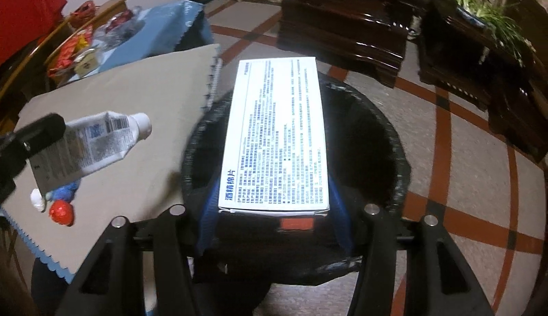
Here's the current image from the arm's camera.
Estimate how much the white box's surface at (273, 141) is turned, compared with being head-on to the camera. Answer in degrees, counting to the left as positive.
6

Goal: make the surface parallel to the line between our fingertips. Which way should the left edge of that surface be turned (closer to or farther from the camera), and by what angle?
turn it closer to the camera by 6°

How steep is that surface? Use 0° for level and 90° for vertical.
8°

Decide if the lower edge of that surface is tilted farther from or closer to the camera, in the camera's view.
closer

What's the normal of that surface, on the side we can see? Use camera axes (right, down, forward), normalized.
(-0.10, -0.35, -0.93)

